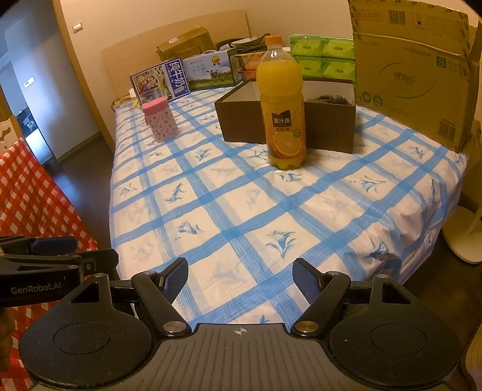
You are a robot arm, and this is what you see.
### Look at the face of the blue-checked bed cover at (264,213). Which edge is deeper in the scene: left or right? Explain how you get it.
Normal (right, down, forward): (-0.19, -0.73, -0.66)
Result: Left

